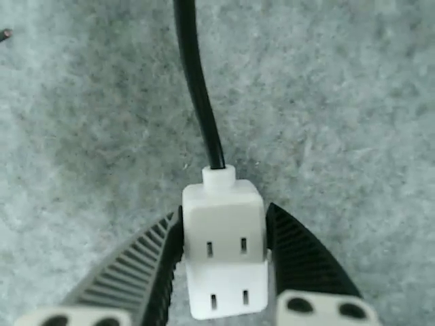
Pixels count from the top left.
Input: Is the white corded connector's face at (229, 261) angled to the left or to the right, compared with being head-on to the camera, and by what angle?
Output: right by 4°
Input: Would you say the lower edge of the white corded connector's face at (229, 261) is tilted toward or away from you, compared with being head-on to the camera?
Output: away
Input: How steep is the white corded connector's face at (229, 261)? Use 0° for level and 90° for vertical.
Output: 11°
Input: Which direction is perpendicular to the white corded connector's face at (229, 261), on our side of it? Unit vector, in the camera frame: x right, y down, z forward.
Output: x=0.03, y=0.21, z=-0.98
